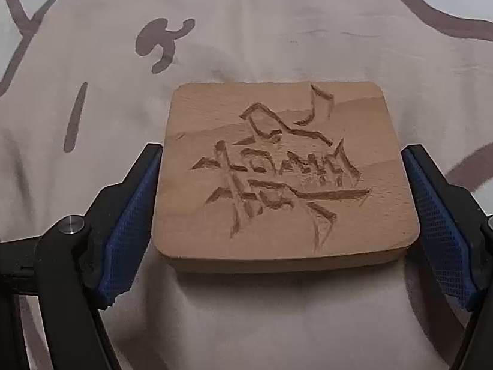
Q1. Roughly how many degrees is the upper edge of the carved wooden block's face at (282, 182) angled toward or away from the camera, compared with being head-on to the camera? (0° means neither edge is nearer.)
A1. 25 degrees away from the camera

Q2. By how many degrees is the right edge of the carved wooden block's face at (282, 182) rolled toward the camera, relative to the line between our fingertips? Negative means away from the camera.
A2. -1

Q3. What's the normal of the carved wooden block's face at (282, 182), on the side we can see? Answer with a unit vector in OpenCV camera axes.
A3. (-0.06, -0.42, -0.90)

